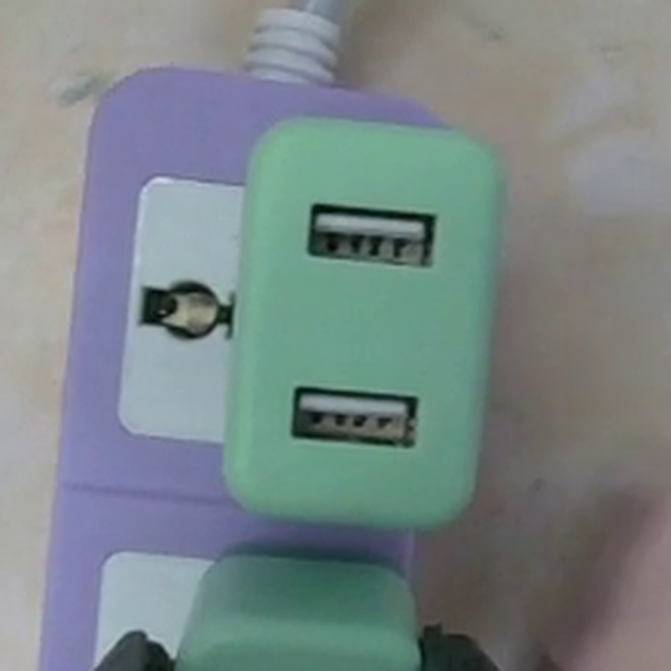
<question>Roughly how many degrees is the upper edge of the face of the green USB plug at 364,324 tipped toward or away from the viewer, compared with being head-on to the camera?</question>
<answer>0 degrees</answer>
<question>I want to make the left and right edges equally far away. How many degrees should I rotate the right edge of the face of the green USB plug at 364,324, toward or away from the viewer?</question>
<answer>Turn it toward the viewer by 2 degrees</answer>
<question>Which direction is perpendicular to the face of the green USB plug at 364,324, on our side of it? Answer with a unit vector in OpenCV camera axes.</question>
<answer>[0.02, 0.01, -1.00]</answer>
